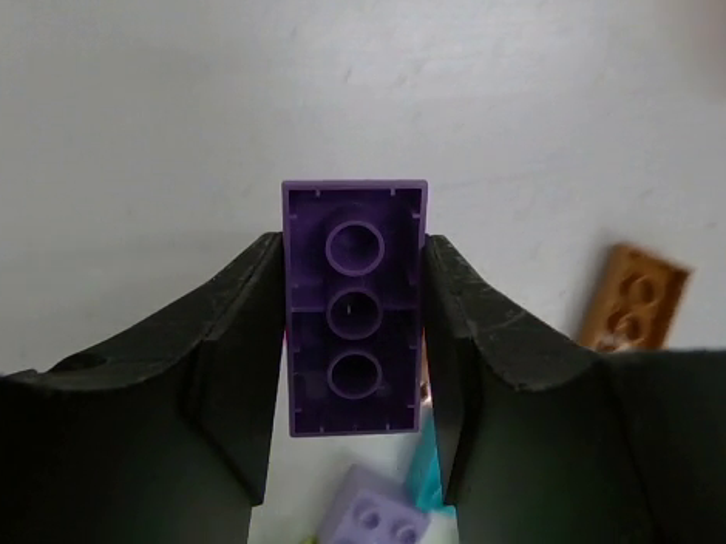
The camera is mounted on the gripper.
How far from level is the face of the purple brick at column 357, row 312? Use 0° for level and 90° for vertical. 7°.
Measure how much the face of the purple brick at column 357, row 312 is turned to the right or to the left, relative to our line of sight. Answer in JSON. {"direction": "right", "degrees": 2}
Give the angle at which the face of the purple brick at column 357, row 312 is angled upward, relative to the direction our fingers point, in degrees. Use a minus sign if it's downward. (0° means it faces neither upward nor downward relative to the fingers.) 45
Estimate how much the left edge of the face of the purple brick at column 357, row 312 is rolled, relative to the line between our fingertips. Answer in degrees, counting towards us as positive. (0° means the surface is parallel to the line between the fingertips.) 4
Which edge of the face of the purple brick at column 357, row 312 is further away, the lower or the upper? Lower.
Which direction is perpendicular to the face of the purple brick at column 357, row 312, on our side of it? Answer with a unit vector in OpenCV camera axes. (0.05, 0.25, -0.97)
